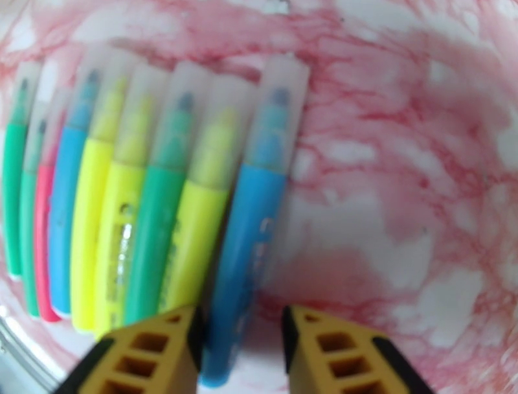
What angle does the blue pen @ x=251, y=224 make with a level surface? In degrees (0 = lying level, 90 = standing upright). 8°
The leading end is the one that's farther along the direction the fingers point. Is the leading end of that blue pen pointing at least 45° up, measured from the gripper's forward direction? yes
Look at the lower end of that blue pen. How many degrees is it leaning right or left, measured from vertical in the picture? 14° left
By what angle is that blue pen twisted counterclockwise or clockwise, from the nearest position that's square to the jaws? 16° clockwise
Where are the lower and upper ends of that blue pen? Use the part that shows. x=207, y=386 and x=291, y=57
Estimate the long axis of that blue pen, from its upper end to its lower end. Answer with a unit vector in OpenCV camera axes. x=-0.24, y=0.97, z=0.02
